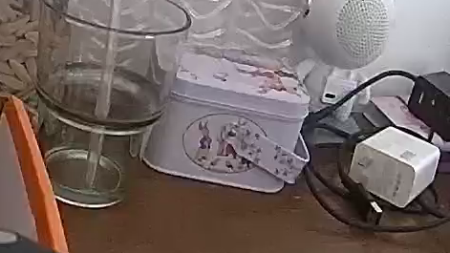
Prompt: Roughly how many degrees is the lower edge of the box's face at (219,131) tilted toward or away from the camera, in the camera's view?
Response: 25 degrees away from the camera

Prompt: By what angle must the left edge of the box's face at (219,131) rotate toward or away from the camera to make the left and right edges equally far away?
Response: turn it 8 degrees away from the camera

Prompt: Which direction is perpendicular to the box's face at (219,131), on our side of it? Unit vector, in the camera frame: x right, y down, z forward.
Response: x=0.14, y=0.42, z=-0.90

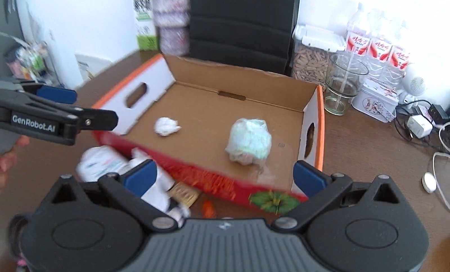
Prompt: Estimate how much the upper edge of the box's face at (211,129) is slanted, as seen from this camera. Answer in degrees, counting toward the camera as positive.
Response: -44

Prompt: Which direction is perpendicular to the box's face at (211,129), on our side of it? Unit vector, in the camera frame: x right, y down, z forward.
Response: x=0.01, y=-0.67, z=-0.74

